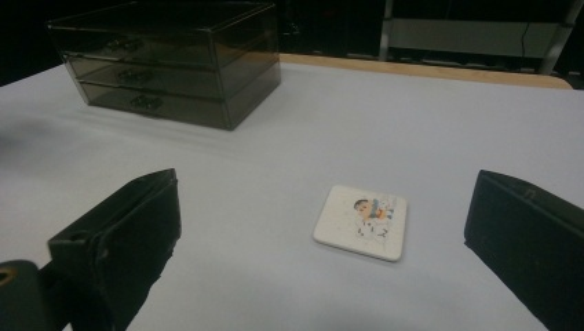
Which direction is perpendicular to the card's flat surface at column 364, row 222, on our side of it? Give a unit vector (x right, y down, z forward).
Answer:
x=-0.08, y=-0.78, z=-0.62
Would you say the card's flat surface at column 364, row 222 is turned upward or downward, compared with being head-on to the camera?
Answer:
upward
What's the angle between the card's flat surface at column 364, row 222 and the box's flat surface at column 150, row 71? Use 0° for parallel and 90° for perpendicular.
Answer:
88°
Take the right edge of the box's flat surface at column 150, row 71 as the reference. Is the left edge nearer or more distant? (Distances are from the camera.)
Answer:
more distant
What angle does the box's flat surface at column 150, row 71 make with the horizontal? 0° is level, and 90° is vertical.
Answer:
88°
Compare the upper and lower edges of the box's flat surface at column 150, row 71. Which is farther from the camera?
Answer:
the lower edge
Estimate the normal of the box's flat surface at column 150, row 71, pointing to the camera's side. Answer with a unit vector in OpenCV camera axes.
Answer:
x=-0.41, y=0.57, z=-0.72
